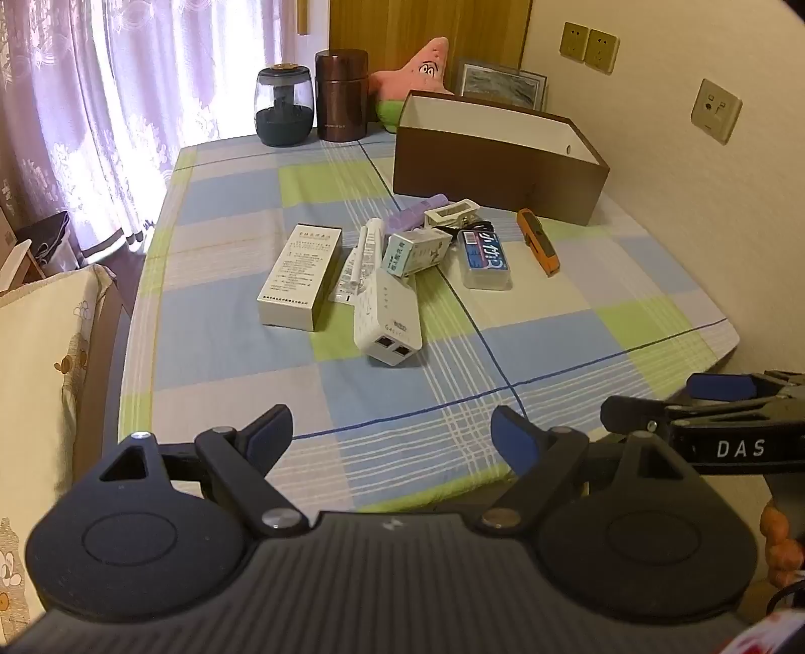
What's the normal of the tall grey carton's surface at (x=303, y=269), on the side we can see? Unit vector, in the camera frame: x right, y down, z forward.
x=0.11, y=-0.65, z=-0.75
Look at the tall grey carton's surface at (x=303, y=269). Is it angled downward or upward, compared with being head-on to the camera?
Upward
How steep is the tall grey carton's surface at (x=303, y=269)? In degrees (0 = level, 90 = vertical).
2 deg
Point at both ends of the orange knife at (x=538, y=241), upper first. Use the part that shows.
(x=520, y=209) and (x=555, y=274)
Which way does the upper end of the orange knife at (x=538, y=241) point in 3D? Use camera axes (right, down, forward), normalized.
x=-0.10, y=-0.79, z=0.60
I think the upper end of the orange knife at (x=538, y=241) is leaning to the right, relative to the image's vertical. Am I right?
No
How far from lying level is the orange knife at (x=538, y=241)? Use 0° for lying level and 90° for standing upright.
2 deg
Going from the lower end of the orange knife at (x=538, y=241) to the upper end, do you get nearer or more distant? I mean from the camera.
More distant
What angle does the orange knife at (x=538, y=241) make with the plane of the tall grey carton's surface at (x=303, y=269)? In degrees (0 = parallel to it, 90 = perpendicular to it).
3 deg
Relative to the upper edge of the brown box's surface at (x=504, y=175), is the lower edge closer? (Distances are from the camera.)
No
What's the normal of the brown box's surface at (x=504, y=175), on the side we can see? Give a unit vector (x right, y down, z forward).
x=-0.10, y=0.77, z=-0.63
